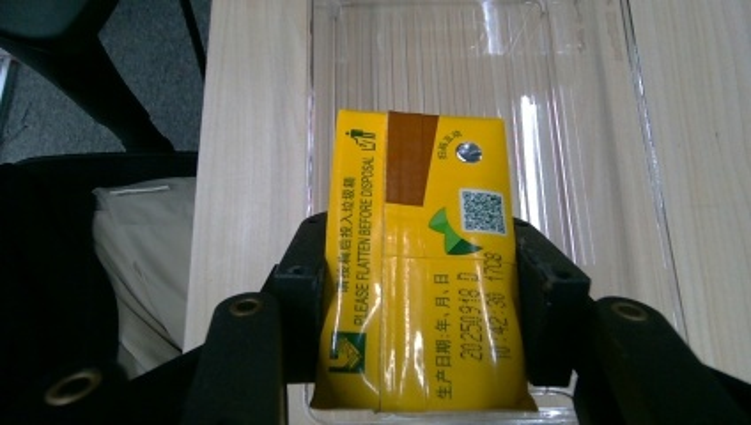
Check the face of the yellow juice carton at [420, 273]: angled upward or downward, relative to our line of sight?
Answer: upward
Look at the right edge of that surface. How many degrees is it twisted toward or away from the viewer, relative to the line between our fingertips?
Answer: toward the viewer by 2°
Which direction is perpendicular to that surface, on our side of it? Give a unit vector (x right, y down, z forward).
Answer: [-0.02, -0.31, -0.95]
